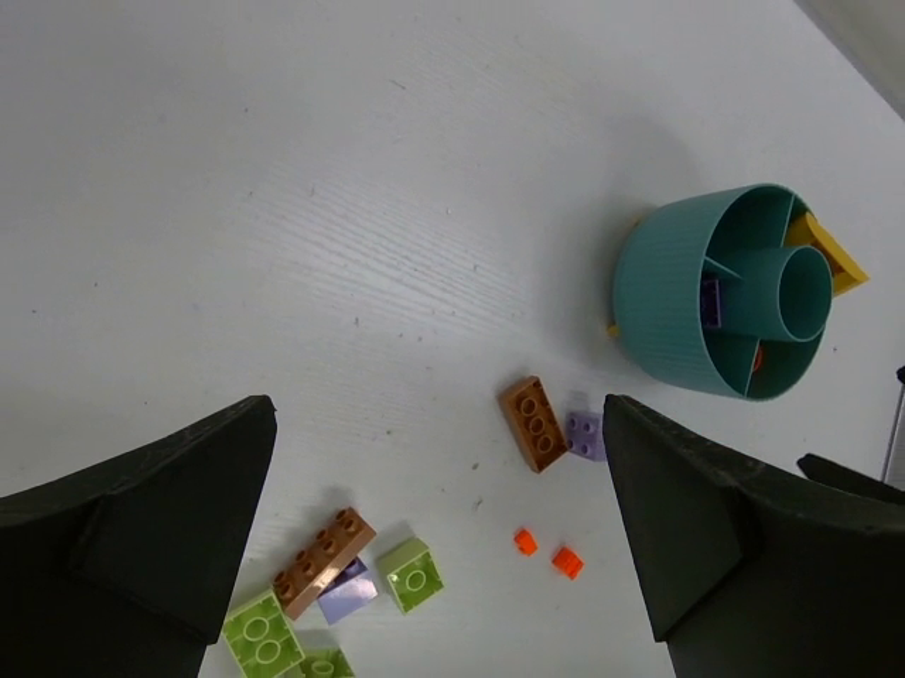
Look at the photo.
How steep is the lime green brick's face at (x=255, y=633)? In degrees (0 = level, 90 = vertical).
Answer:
4°
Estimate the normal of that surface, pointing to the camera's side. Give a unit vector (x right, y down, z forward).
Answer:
[0.52, 0.02, -0.85]
